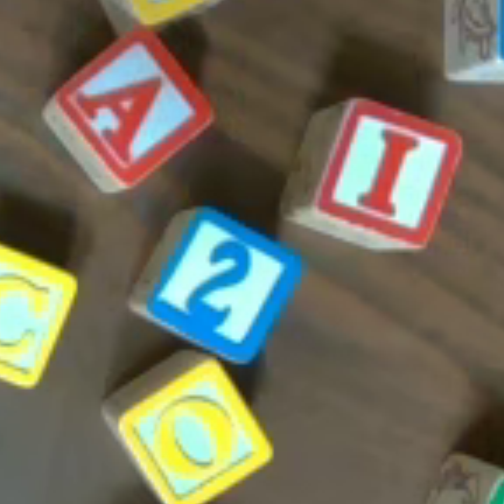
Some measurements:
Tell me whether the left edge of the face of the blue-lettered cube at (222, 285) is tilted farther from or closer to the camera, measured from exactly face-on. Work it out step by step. Normal (right, down, forward): x=0.26, y=-0.01, z=-0.96
Result: Closer to the camera
